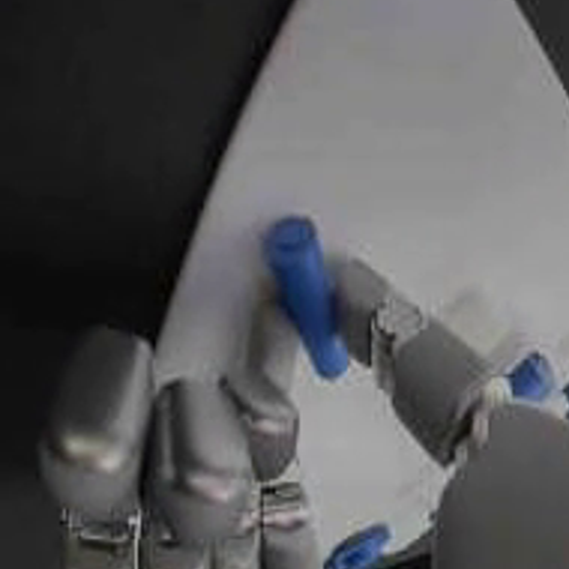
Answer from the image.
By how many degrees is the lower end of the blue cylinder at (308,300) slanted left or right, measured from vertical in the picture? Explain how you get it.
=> Ends: lower (335,378); upper (281,221)
Result: 19 deg right.
